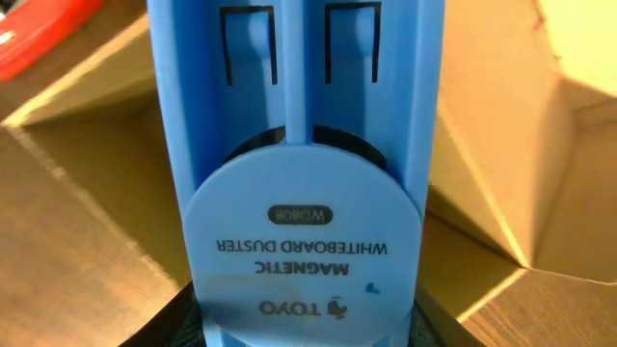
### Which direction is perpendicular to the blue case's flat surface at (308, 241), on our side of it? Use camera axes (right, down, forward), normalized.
(-0.06, 0.28, -0.96)

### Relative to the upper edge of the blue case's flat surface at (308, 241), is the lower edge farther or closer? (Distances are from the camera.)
farther

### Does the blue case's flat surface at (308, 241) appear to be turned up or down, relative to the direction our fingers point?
up

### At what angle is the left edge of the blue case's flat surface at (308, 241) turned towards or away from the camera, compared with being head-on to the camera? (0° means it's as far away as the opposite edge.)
4 deg away

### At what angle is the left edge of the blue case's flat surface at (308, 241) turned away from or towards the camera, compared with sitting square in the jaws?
3 deg away

